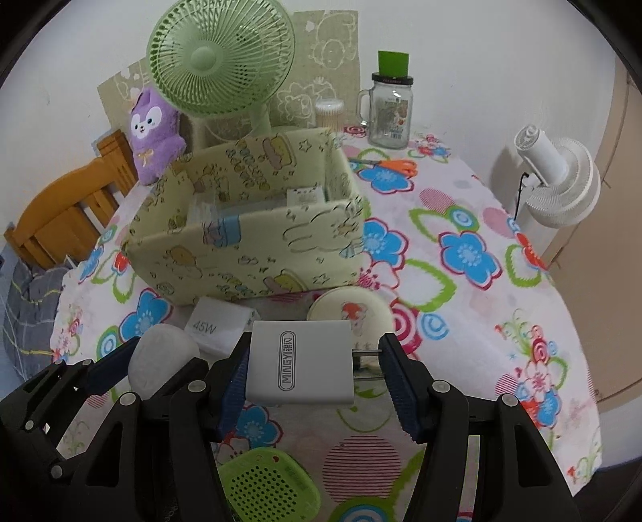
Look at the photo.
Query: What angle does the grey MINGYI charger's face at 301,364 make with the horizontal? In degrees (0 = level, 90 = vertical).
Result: 1°
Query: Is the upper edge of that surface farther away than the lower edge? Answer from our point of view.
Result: Yes
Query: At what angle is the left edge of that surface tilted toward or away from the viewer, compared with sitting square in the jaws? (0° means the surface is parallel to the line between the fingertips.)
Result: Away by 5°
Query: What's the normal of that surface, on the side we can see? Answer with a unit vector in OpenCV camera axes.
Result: x=-0.07, y=-0.64, z=-0.77
